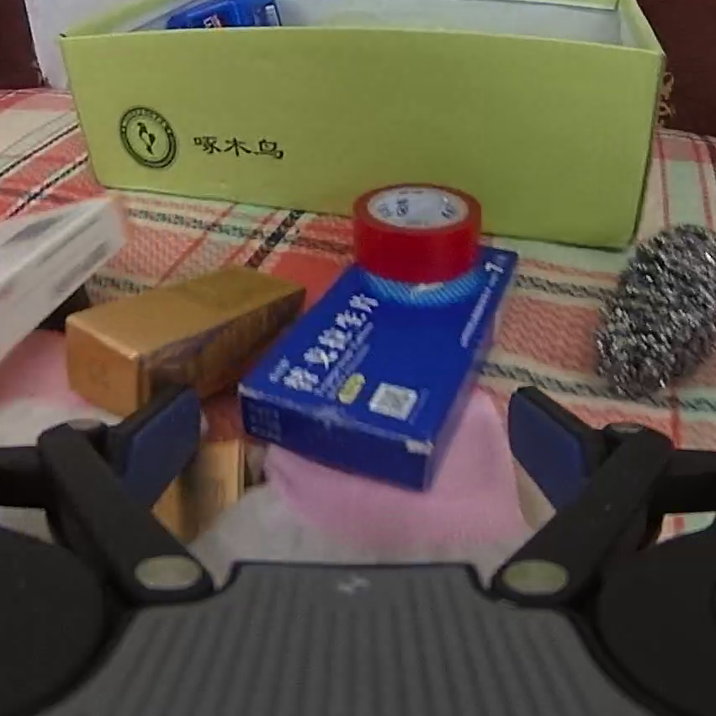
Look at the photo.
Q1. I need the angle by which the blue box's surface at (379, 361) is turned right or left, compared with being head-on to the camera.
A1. Right by 3°

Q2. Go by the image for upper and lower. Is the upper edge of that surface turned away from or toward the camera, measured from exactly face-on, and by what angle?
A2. Away from the camera by 50°

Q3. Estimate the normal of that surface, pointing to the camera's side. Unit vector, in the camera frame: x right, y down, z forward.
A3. [0.01, -0.77, -0.64]

